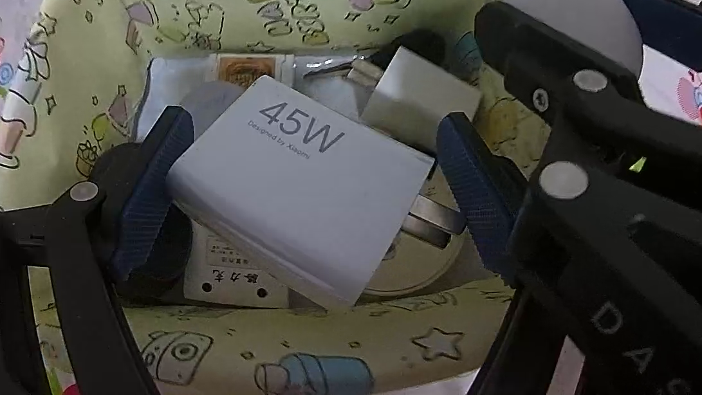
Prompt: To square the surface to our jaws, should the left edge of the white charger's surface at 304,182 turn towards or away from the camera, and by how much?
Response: Turn it 2° away from the camera.

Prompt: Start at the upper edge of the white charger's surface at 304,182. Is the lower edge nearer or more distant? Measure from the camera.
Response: Nearer.

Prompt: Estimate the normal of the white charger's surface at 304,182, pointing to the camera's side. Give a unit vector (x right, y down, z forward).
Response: [0.13, -0.29, -0.95]

